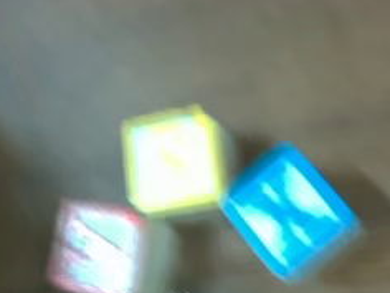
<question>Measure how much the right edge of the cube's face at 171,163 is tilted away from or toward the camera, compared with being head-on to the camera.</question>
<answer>Toward by 23 degrees.</answer>
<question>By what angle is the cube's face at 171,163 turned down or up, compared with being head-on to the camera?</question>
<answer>Up by 14 degrees.</answer>
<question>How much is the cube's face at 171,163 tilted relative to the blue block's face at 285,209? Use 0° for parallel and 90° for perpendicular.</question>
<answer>1 degree.</answer>
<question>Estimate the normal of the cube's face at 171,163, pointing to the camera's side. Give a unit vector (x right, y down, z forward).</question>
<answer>(-0.34, -0.25, -0.91)</answer>
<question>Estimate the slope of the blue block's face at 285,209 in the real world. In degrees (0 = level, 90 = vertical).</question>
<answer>1 degree.</answer>
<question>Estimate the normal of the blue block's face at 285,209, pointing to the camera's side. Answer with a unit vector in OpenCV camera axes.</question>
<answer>(-0.34, -0.23, -0.91)</answer>
